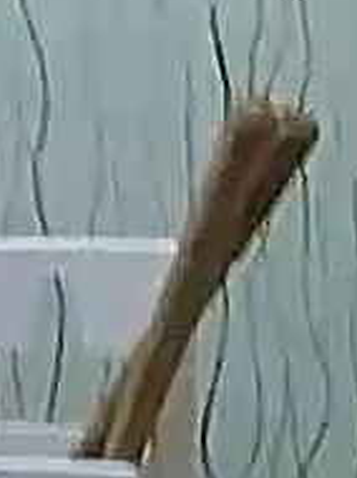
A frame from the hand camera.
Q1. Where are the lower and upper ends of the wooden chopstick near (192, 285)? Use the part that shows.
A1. (100, 468) and (283, 103)

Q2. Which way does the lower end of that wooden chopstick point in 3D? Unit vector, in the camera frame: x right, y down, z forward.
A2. [-0.32, 0.68, 0.66]

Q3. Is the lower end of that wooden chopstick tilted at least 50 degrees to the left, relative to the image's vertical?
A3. no

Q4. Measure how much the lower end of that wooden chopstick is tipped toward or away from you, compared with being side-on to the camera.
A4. away by 44 degrees

